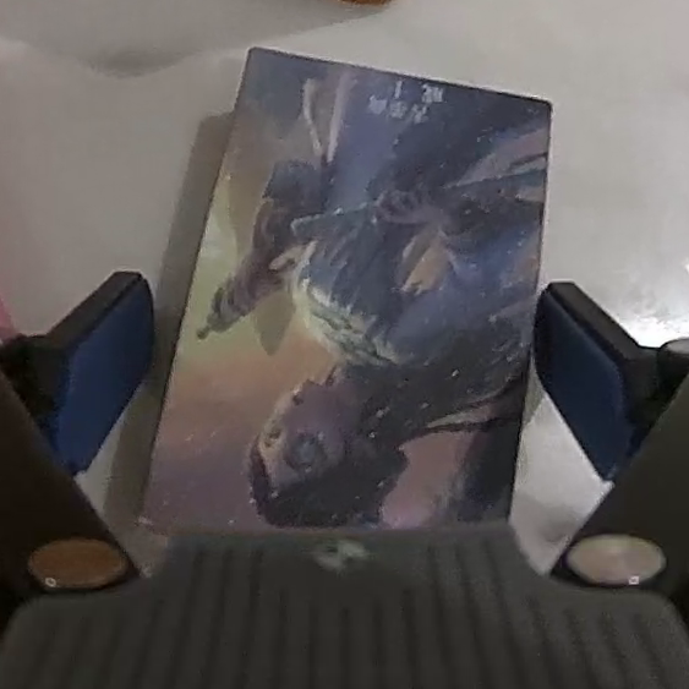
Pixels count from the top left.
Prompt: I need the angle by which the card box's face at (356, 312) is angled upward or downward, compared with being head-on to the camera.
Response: 15° upward

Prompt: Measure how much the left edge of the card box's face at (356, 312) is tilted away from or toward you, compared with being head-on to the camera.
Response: 4° toward me

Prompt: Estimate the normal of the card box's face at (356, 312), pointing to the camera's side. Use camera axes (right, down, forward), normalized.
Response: x=0.06, y=-0.23, z=-0.97

